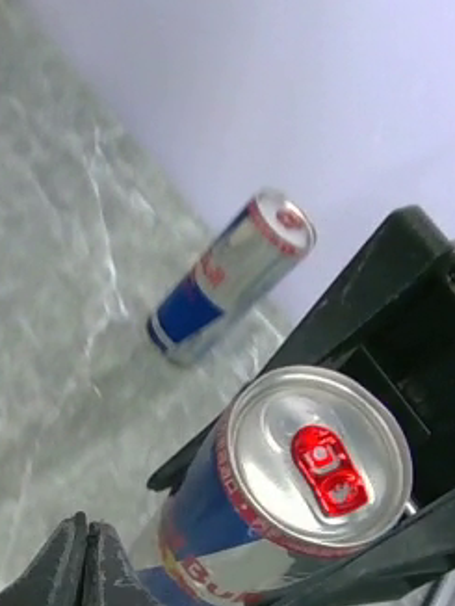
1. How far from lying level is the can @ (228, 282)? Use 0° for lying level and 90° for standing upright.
87°.
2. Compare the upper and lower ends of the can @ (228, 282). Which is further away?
Lower.
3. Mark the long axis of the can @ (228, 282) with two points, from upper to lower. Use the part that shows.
(296, 206) and (163, 354)
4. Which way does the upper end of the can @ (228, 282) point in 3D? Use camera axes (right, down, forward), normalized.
(0.60, -0.64, -0.48)
